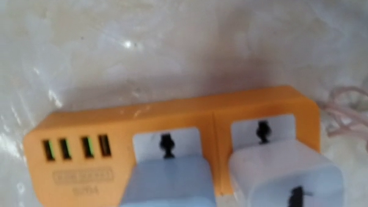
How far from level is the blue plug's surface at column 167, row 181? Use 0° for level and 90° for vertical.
89 deg
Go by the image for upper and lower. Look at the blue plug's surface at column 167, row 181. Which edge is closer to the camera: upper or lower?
lower
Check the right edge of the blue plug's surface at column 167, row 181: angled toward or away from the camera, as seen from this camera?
toward
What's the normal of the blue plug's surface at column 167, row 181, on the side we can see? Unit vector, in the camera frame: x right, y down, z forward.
x=-0.12, y=-0.96, z=-0.26
